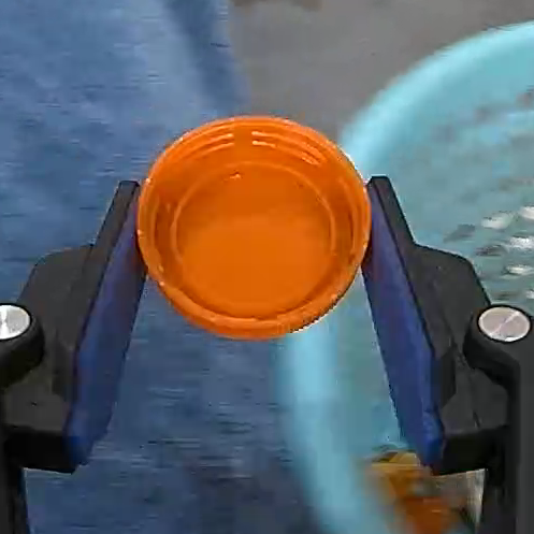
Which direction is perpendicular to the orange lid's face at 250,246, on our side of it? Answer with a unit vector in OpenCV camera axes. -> (-0.02, -0.31, -0.95)
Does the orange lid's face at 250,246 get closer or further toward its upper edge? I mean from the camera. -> further
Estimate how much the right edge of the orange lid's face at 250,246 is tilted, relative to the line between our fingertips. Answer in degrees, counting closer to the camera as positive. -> 3
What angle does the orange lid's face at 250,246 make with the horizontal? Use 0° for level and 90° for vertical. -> 11 degrees
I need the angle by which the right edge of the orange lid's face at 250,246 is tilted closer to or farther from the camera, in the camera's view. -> 2 degrees closer
